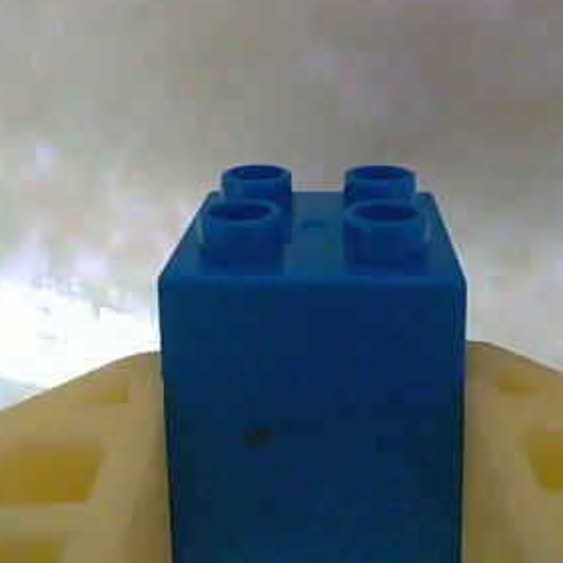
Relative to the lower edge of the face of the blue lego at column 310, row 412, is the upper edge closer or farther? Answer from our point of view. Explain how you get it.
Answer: Normal (right, down, forward): x=-0.04, y=0.37, z=-0.93
Result: closer
